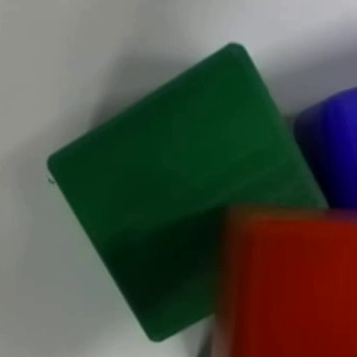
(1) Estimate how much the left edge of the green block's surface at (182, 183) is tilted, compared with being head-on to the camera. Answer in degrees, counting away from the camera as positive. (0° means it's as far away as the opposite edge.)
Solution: 1
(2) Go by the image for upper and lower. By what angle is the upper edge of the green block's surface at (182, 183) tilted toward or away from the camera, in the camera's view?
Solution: Toward by 2°
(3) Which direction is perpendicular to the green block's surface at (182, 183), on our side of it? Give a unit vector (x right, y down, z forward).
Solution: [-0.03, 0.03, -1.00]
